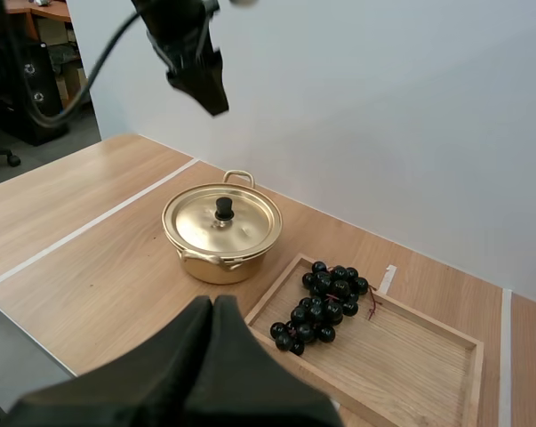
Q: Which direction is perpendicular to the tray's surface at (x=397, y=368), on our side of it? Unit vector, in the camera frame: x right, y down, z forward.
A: (0.10, -0.78, -0.61)
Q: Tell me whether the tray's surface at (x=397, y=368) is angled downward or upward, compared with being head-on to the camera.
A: upward
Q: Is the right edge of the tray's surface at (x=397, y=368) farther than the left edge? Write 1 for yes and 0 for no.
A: 1
